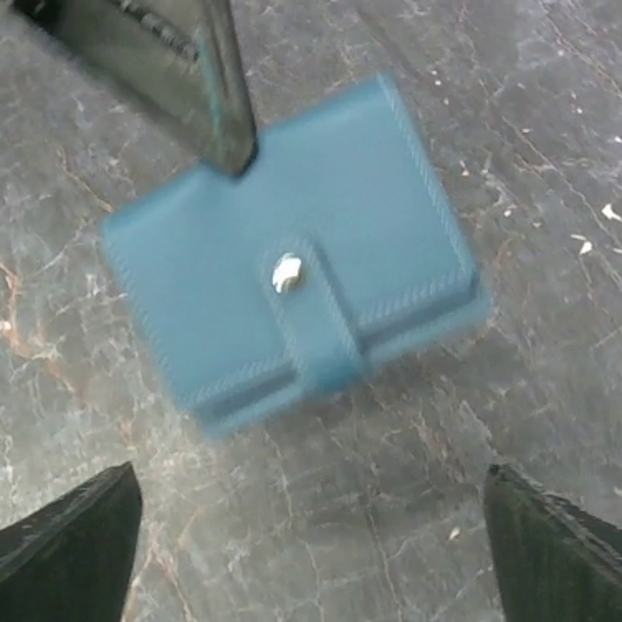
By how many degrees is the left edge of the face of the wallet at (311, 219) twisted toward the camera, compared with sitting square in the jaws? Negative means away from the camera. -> -7
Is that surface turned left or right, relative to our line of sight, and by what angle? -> 8° left
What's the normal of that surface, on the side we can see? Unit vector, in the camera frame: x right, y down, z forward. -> (-0.14, -0.05, -0.99)
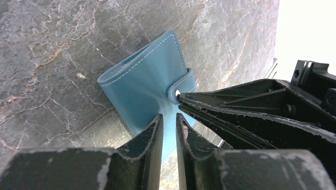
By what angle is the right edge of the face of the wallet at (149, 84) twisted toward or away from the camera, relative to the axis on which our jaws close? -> 41° away from the camera
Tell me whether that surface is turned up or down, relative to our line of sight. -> down
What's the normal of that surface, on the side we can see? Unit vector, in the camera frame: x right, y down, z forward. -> (0.66, 0.27, -0.71)
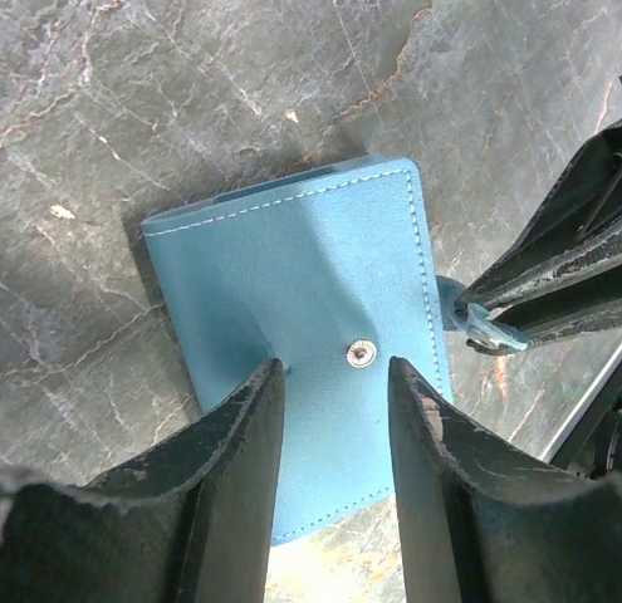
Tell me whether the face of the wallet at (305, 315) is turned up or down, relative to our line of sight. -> down
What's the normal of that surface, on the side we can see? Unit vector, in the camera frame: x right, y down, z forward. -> (0.37, 0.32, -0.87)
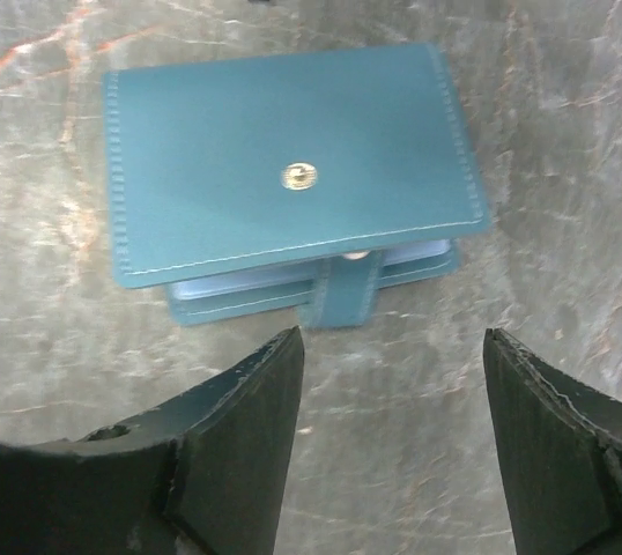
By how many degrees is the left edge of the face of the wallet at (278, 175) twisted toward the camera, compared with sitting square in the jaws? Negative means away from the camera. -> 8
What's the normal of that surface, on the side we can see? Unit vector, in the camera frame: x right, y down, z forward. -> (-0.03, -0.31, -0.95)
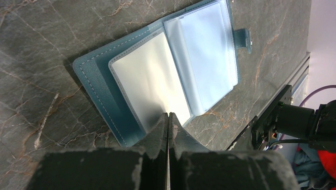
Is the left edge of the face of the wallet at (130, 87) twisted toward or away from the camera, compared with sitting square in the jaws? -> toward the camera
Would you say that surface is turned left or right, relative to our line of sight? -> right
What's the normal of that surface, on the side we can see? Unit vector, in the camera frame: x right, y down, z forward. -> (0.57, 0.23, -0.79)
